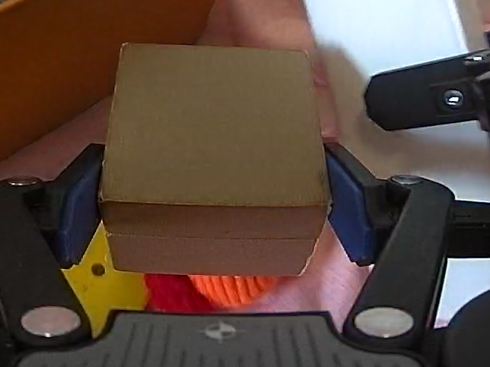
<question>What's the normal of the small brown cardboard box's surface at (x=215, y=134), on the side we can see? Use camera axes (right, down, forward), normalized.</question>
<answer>(0.08, -0.57, -0.82)</answer>
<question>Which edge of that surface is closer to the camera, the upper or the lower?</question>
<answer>the lower edge</answer>
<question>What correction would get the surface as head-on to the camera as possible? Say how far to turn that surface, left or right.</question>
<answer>turn it left by 3 degrees</answer>
